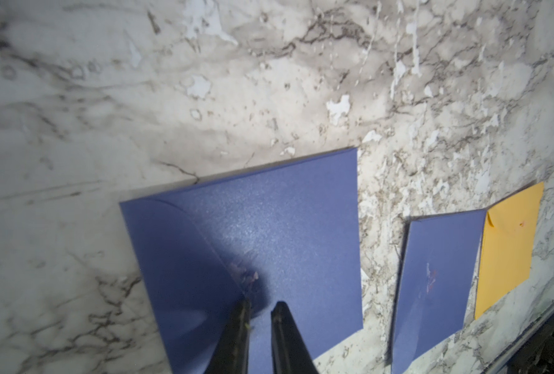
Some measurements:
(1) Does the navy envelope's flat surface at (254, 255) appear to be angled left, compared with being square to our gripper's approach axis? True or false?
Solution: False.
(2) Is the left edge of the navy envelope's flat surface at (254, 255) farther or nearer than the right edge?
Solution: Nearer.
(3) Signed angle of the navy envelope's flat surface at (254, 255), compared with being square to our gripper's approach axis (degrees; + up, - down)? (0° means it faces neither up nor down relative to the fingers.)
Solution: 18
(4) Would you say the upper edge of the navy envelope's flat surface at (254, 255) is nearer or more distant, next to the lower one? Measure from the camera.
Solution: Nearer.
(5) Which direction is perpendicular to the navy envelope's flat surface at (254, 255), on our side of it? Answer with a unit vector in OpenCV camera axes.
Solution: (0.49, 0.12, -0.86)
